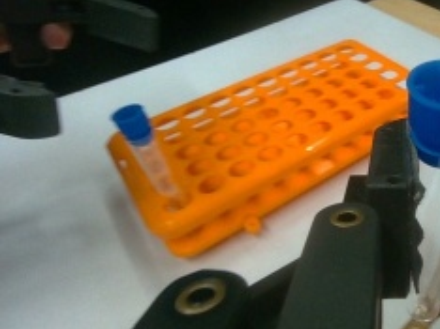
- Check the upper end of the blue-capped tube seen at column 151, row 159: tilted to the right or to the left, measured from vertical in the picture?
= Left
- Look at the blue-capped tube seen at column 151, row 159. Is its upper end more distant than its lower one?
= No
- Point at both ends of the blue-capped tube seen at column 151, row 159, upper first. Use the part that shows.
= column 124, row 107 and column 178, row 209
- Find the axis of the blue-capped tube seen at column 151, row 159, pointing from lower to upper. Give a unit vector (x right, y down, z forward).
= x=-0.21, y=-0.62, z=-0.76
